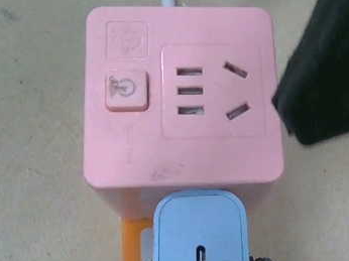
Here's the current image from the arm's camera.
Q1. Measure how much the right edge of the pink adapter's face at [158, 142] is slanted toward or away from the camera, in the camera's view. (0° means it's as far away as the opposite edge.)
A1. Toward by 5°.

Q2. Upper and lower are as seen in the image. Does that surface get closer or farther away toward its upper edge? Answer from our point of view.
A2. Farther away.

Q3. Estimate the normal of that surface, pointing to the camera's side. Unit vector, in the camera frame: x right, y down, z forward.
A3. [-0.05, -0.33, -0.94]

